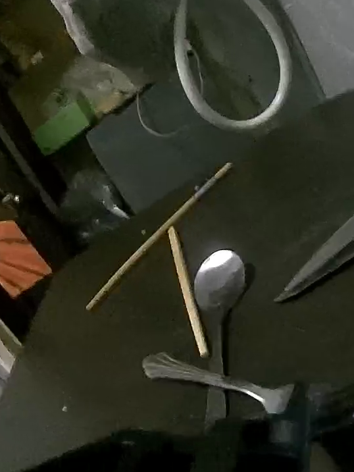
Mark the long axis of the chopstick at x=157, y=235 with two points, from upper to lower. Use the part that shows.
x=231, y=163 and x=86, y=310
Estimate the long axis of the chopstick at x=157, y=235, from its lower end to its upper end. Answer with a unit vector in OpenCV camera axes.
[0.61, -0.62, 0.50]
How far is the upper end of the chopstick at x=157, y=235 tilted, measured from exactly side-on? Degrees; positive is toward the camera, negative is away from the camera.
-30
